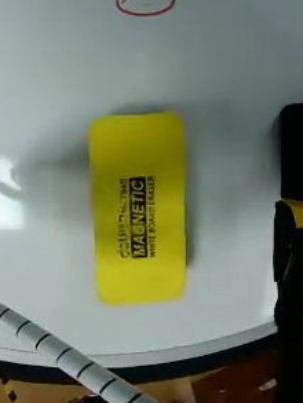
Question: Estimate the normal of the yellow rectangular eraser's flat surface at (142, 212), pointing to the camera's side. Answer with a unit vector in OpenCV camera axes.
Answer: (0.12, 0.25, -0.96)

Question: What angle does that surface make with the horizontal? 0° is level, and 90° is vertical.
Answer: 1 deg

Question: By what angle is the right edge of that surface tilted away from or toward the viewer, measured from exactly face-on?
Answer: 6 deg away

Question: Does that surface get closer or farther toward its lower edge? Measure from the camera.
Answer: farther

